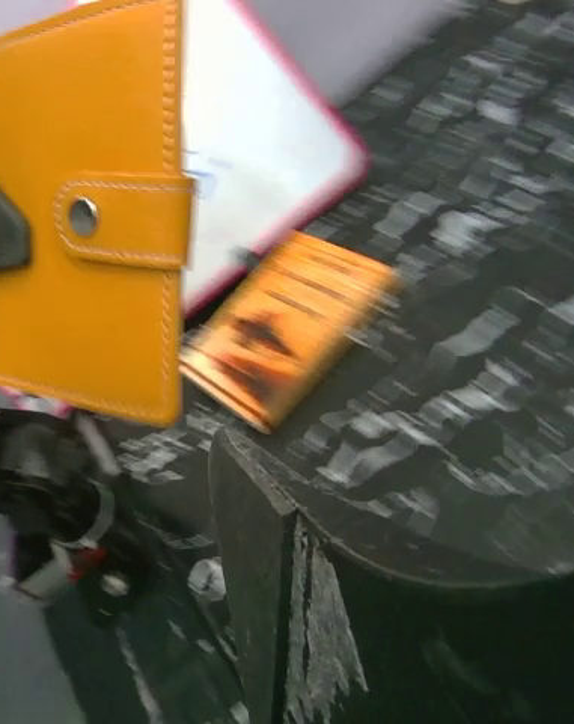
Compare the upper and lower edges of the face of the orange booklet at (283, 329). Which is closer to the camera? Lower
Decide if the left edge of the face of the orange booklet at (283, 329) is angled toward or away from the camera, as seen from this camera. Away
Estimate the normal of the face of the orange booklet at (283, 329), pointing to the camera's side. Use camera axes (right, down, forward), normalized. [-0.33, -0.52, -0.79]
